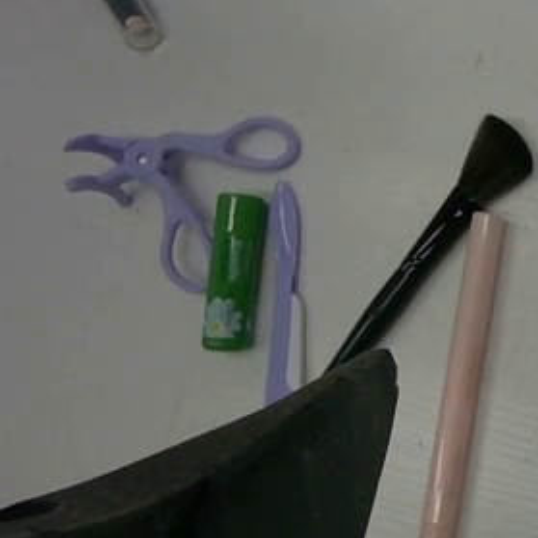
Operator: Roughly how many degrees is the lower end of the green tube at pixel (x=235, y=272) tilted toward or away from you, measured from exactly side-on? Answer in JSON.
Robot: {"direction": "toward", "degrees": 3}
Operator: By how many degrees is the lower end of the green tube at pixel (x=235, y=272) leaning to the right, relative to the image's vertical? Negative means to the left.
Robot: -5
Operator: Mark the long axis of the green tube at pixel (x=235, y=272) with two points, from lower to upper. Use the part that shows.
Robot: (x=227, y=350) and (x=242, y=194)
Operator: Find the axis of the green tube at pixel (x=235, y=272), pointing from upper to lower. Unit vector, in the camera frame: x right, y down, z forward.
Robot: (-0.08, 1.00, -0.05)
